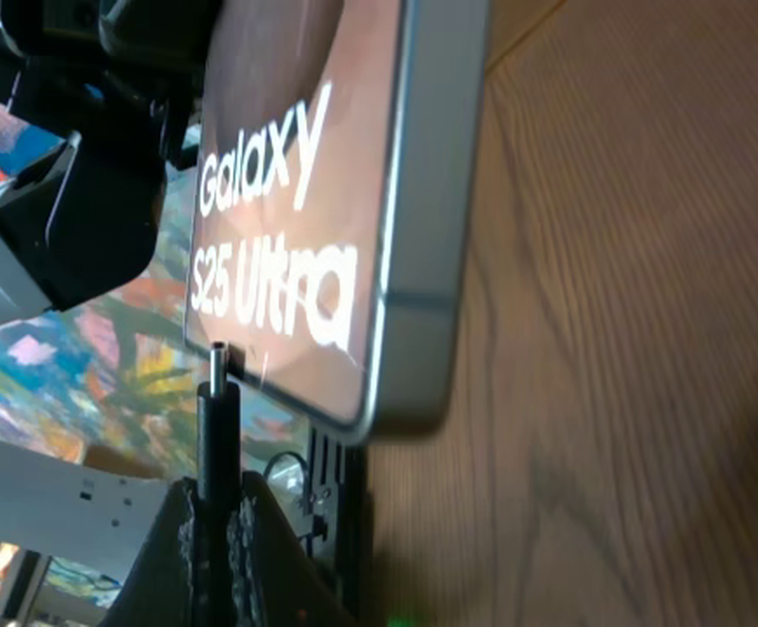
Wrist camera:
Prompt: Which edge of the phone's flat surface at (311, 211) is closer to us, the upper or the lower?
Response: Lower

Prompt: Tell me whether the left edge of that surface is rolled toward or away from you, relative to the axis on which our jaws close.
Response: Away

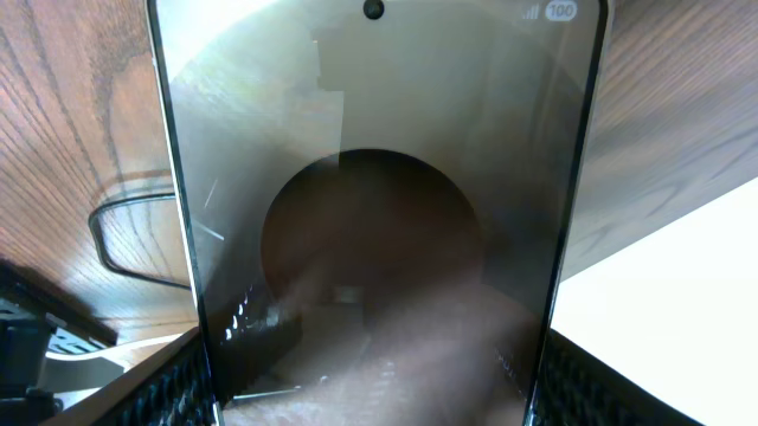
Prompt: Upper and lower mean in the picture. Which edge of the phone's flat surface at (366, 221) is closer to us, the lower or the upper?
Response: Upper

